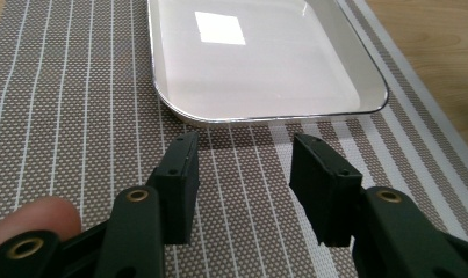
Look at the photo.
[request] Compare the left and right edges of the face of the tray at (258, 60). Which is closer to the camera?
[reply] the left edge
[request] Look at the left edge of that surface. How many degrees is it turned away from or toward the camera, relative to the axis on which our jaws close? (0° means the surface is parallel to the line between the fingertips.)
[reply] toward the camera by 12°
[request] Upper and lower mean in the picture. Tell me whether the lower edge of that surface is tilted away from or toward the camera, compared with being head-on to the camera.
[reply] toward the camera
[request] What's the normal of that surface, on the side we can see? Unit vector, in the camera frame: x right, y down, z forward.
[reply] [0.24, -0.47, -0.85]
